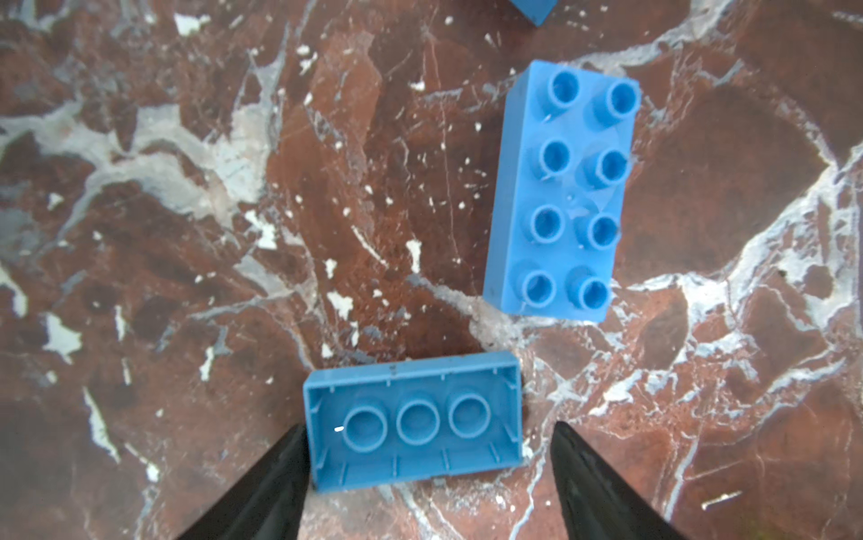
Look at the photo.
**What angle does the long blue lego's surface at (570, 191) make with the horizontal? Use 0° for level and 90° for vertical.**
1 deg

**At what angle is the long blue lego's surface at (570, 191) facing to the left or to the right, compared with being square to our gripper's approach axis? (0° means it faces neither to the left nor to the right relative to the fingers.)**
5 deg to the right

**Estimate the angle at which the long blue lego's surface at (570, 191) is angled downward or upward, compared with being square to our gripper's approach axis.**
22 deg upward

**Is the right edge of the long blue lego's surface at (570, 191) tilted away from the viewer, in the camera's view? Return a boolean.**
True

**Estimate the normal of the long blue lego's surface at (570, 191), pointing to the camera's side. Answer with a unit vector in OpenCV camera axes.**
x=0.09, y=0.08, z=-0.99

